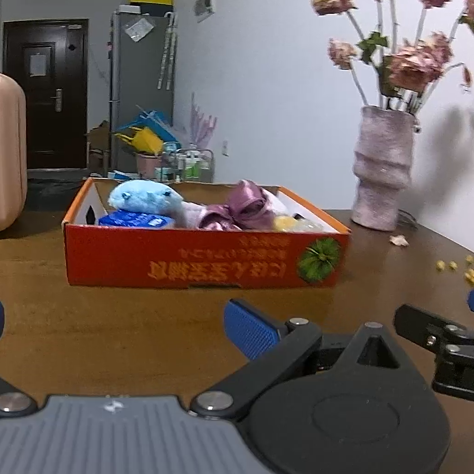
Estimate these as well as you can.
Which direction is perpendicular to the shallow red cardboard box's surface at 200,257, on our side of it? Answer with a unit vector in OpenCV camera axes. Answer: x=0.27, y=0.41, z=-0.87
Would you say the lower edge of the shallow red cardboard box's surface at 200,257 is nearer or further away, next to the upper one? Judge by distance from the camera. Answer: further away
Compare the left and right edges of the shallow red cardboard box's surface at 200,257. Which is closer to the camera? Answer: left
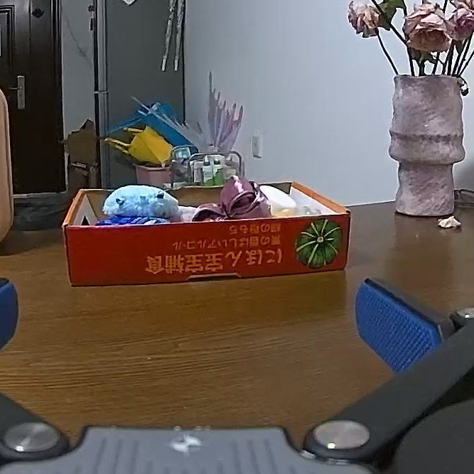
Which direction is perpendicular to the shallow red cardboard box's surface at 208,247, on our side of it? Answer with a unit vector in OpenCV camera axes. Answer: x=0.20, y=0.30, z=-0.93
